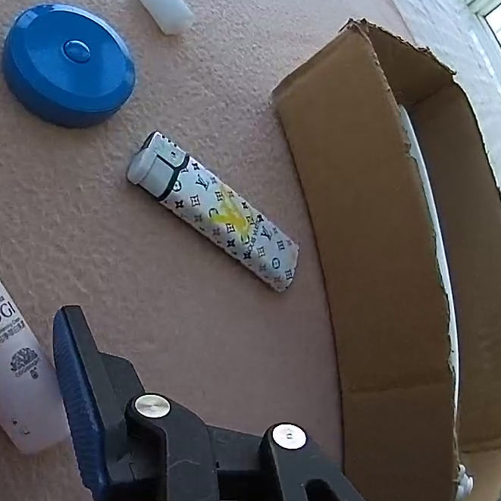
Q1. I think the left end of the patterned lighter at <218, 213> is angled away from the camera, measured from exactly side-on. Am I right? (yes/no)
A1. No

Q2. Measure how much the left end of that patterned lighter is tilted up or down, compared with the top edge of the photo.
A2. 39° up

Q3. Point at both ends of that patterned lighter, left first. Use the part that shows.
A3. <137, 150> and <295, 279>

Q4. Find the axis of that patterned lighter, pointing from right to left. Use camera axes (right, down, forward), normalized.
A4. [-0.68, -0.54, -0.49]

